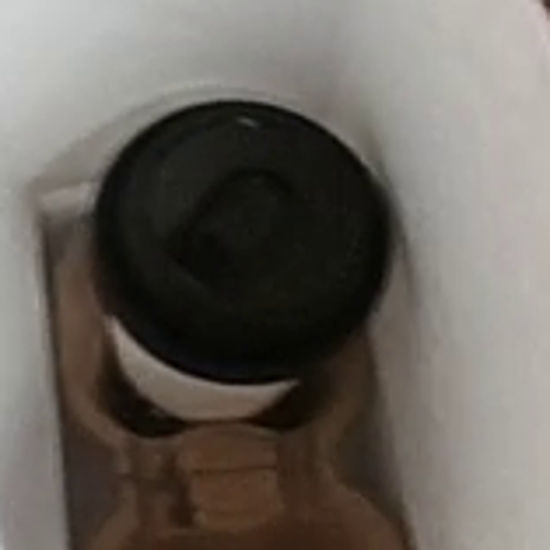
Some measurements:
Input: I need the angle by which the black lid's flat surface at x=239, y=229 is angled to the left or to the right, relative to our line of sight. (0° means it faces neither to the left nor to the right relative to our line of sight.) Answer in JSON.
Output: {"direction": "right", "degrees": 2}
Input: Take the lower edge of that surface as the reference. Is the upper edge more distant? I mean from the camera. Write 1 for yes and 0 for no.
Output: 1
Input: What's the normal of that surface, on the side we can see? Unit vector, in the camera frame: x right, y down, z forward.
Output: x=0.06, y=-0.23, z=-0.97
